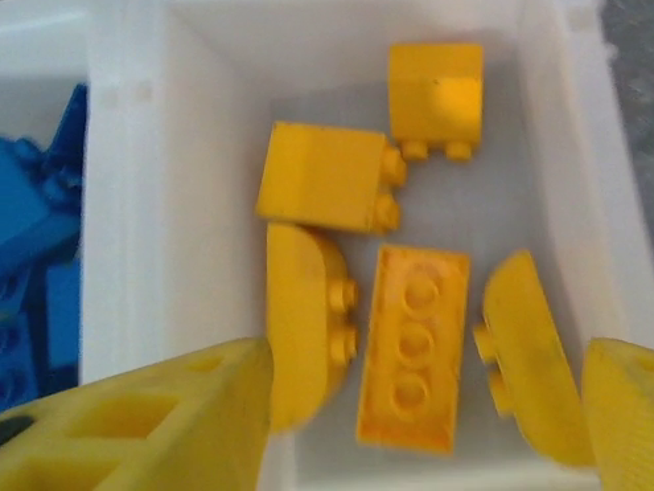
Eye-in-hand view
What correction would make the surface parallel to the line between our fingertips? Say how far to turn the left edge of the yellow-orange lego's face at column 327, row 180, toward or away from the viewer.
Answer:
turn it 3 degrees toward the viewer
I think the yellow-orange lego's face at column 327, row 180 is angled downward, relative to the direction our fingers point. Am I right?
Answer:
no
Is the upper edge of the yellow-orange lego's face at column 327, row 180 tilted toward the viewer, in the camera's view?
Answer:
no
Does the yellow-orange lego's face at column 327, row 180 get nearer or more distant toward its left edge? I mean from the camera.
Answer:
more distant
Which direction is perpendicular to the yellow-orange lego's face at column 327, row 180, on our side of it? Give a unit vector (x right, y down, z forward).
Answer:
[-0.24, -0.11, -0.96]
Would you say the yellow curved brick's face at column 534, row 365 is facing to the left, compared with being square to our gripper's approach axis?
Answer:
yes
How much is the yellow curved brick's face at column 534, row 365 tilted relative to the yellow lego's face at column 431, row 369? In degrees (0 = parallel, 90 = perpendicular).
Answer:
4 degrees
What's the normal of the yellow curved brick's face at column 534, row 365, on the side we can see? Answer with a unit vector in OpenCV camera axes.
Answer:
[-0.30, -0.07, -0.95]
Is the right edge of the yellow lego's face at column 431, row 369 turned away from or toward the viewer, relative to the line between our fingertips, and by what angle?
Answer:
6 degrees toward the viewer
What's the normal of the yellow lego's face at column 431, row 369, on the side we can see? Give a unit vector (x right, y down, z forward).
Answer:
[-0.28, -0.13, -0.95]
